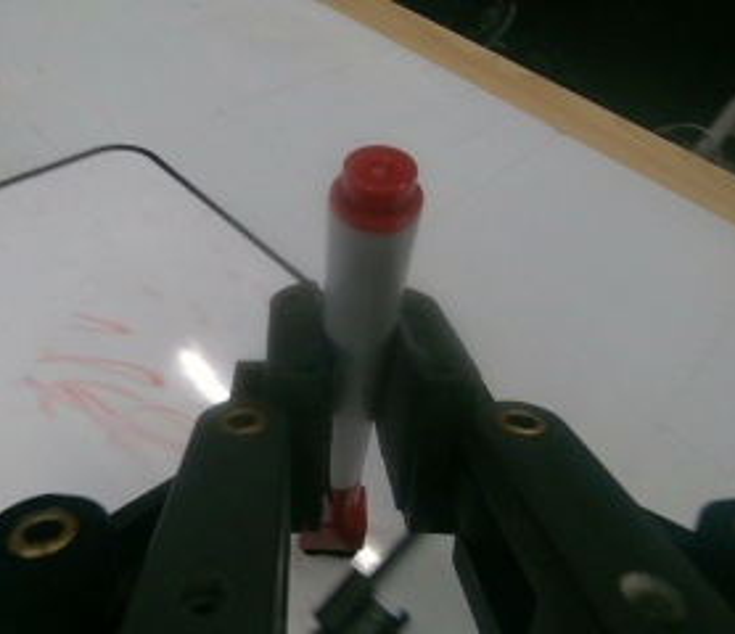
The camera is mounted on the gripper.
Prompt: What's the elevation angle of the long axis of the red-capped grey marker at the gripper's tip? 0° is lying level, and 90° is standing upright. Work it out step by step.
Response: Ends: upper (x=379, y=145); lower (x=339, y=557)
Axis, lower to upper (right, down, forward): (0.08, -0.75, -0.65)
Up: (0.22, -0.66, -0.72)
Result: 79 deg

